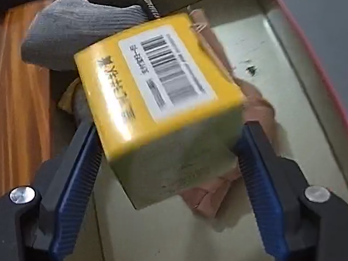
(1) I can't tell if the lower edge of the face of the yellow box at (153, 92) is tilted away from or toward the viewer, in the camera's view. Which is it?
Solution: Toward.
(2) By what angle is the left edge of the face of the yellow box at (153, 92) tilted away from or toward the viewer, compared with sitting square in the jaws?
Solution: 8° away.
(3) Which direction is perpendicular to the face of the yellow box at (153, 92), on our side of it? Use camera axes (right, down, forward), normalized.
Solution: [-0.11, -0.48, -0.87]
